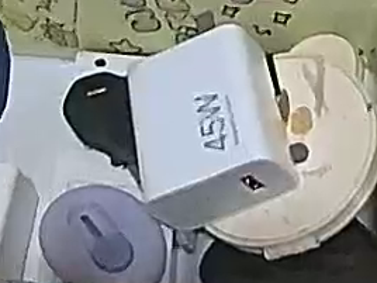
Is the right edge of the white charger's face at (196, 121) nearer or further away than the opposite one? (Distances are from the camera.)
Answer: nearer
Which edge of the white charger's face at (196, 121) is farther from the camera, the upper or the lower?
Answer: upper
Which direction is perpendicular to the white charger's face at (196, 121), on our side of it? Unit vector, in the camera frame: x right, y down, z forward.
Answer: [-0.48, -0.40, -0.78]
